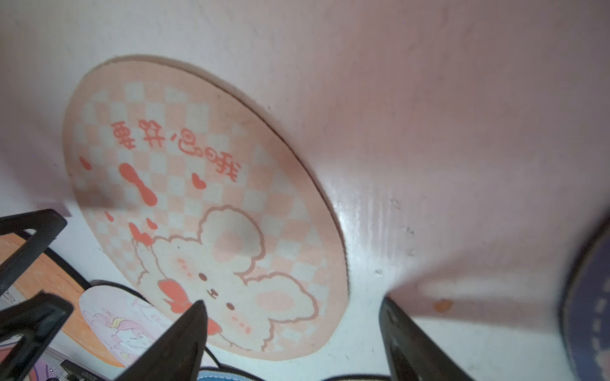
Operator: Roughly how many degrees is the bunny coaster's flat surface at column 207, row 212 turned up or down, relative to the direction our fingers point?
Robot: down by 1 degree
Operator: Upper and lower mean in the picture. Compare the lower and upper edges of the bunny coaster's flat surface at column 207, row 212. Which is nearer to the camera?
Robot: the upper edge
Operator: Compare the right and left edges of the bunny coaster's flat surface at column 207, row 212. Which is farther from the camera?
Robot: the left edge
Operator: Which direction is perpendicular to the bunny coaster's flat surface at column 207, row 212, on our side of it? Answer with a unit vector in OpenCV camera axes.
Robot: x=-0.29, y=0.43, z=-0.85
